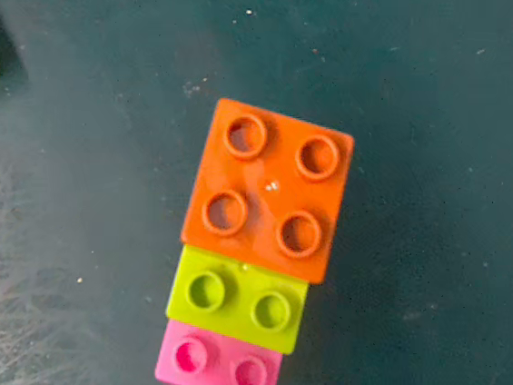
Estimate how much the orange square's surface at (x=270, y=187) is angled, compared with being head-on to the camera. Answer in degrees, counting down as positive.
-7
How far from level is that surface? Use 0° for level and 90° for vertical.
3°
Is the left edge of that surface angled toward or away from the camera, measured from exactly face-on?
toward the camera
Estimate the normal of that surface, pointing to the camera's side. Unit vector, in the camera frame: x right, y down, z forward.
[0.12, -0.11, -0.99]
